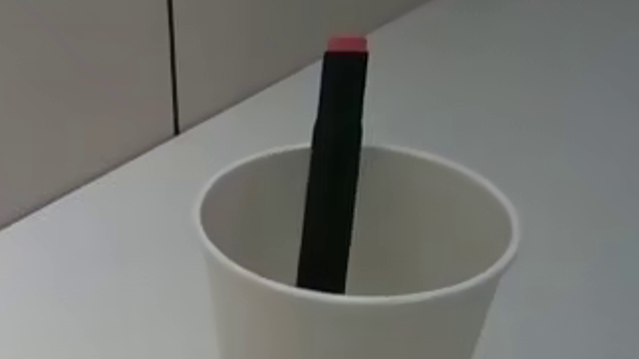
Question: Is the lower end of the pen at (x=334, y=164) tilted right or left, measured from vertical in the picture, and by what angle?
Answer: 6 deg left

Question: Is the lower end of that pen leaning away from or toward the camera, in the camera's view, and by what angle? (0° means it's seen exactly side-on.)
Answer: 4 deg away from the camera

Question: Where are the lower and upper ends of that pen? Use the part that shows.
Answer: (x=321, y=289) and (x=346, y=36)

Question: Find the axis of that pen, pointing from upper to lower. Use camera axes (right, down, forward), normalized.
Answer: [-0.09, 0.99, 0.09]

